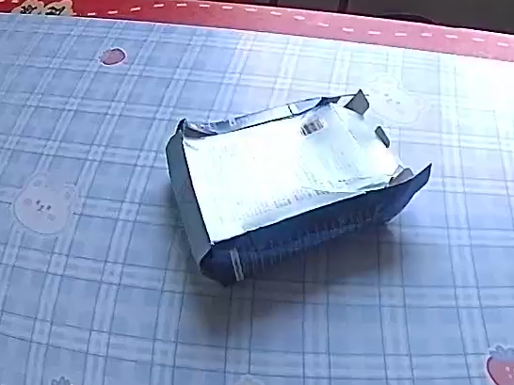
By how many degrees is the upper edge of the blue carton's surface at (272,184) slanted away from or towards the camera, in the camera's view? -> Away by 52°
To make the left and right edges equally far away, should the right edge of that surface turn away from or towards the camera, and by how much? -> Turn it away from the camera by 8°
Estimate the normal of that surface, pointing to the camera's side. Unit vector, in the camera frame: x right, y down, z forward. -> [-0.10, -0.78, -0.62]
